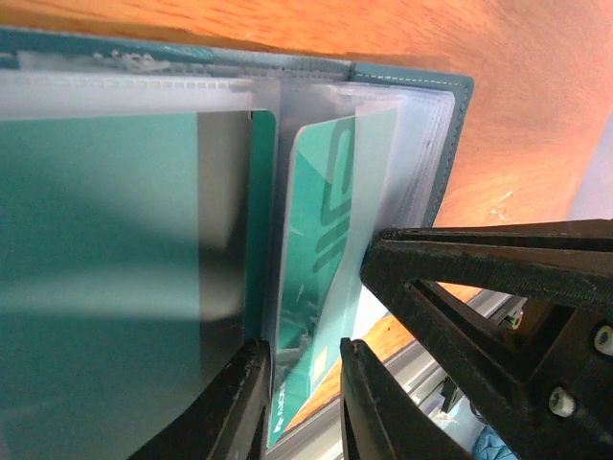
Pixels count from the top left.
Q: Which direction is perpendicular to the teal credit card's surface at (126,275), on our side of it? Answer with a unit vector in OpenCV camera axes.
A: [0.70, 0.38, -0.60]
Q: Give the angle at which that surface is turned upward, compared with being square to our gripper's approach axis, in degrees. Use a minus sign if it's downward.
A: -6
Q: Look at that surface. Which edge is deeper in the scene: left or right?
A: right
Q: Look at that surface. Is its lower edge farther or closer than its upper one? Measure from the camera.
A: farther
